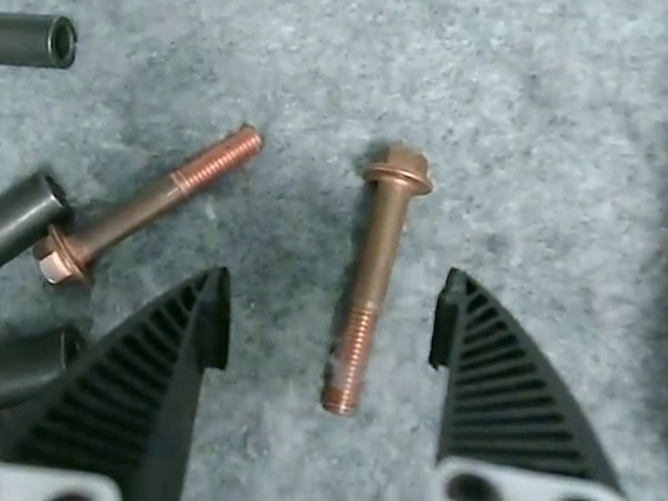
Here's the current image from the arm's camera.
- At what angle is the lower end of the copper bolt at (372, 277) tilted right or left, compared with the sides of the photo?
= 15 degrees left.
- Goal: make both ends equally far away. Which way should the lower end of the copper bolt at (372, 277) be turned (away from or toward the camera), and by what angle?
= Turn it 8 degrees away from the camera.
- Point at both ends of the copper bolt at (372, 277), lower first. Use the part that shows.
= (335, 413) and (407, 148)
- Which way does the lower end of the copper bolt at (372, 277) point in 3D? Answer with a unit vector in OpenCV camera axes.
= [-0.28, 0.95, -0.16]
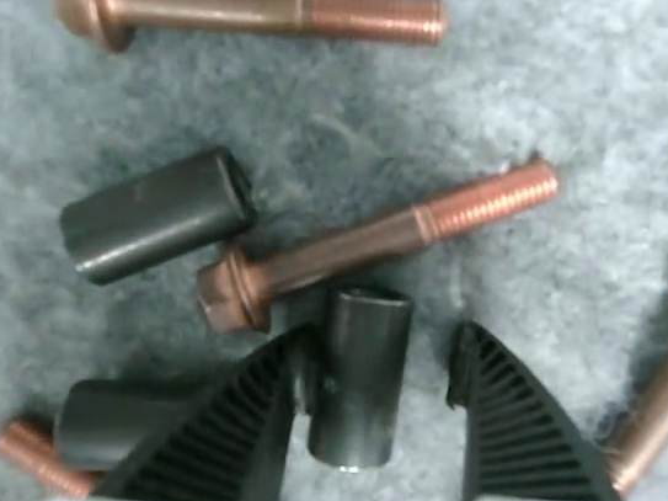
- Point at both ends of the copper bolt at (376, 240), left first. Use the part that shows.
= (201, 303) and (556, 176)
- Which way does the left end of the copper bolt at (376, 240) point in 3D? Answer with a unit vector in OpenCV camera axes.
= [-0.94, 0.34, 0.06]
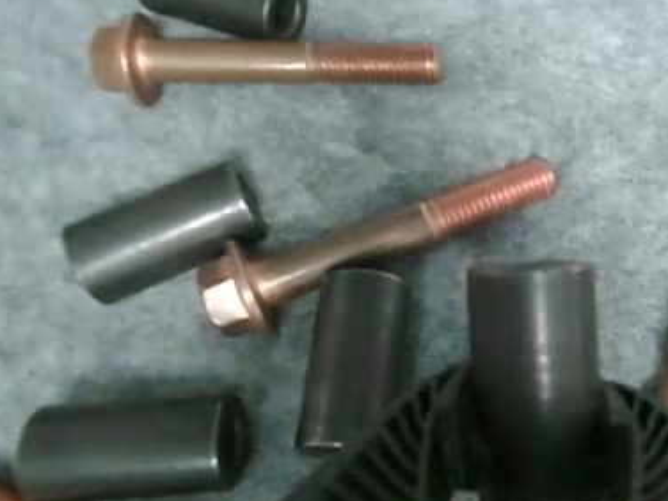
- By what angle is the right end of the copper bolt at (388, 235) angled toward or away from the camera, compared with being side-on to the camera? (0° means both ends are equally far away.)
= 4 degrees away from the camera.
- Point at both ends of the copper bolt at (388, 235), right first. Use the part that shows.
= (555, 172) and (203, 305)
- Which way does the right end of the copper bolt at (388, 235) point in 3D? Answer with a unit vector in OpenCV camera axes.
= [0.93, -0.37, 0.00]
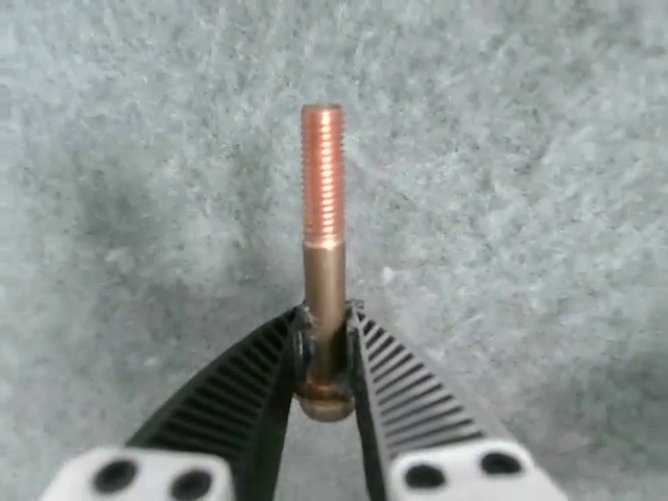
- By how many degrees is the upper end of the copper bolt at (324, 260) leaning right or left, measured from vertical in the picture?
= 0 degrees.
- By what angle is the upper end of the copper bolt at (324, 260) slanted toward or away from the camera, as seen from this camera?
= 21 degrees toward the camera.
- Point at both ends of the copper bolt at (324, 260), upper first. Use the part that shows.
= (324, 104) and (325, 420)
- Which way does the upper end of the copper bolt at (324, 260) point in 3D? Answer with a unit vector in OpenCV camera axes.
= [0.00, -0.95, -0.30]
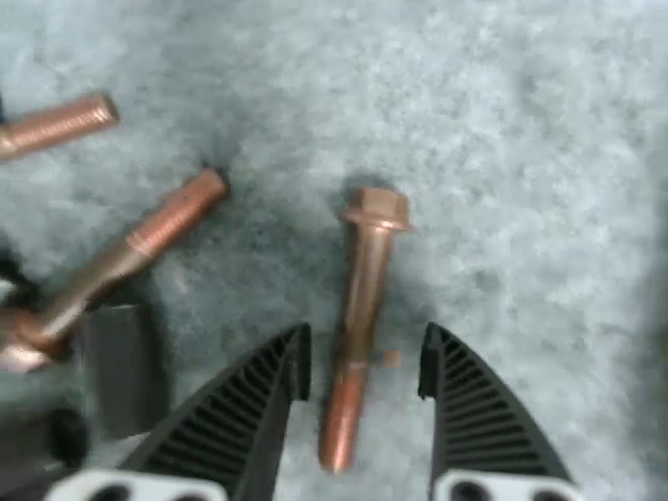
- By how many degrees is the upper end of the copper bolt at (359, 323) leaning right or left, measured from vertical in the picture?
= 10 degrees right.
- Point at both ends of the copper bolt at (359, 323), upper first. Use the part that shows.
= (382, 187) and (333, 472)
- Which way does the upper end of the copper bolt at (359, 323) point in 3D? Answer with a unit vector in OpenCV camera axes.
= [0.17, -0.98, -0.05]
